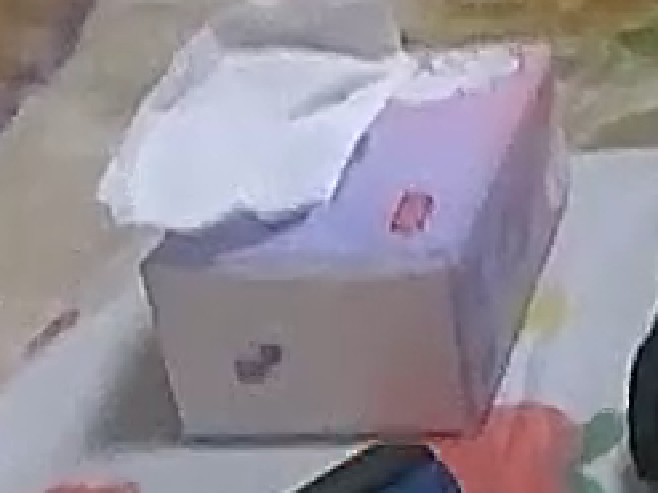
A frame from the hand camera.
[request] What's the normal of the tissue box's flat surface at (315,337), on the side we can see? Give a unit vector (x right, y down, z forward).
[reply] [-0.29, 0.41, -0.86]
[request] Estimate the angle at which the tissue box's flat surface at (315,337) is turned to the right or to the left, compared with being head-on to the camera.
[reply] 19 degrees to the left
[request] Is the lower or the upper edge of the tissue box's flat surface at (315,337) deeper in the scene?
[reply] The lower edge
